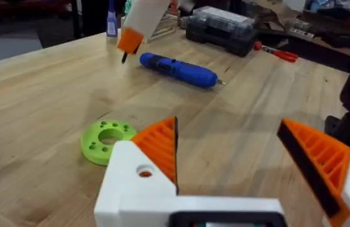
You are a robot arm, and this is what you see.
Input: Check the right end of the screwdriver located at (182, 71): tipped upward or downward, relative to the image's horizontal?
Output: down
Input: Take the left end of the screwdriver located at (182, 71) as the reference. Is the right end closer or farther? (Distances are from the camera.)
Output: closer
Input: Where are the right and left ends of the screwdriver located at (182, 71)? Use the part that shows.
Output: (225, 85) and (140, 57)
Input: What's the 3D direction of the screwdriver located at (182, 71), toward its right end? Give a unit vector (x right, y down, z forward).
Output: x=0.90, y=0.35, z=-0.28
